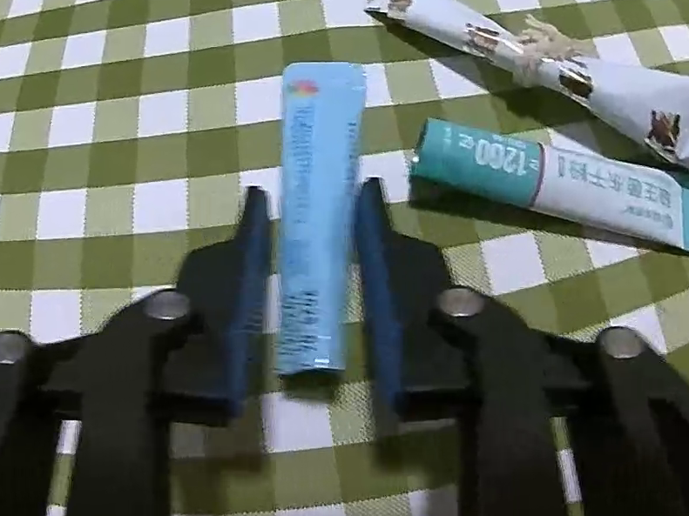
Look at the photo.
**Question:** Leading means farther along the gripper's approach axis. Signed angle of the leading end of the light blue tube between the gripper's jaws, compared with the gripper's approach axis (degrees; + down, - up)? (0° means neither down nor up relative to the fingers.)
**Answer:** -38

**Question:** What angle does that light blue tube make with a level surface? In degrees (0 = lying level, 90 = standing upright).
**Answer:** 1 degree.

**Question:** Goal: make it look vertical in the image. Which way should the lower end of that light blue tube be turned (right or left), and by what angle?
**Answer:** Turn it 2 degrees right.

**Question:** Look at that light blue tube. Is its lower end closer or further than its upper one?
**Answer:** Closer.

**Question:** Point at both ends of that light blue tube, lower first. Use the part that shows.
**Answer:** (309, 379) and (322, 62)

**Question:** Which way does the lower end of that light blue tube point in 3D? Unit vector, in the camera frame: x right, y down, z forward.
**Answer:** (-0.01, 0.96, -0.29)

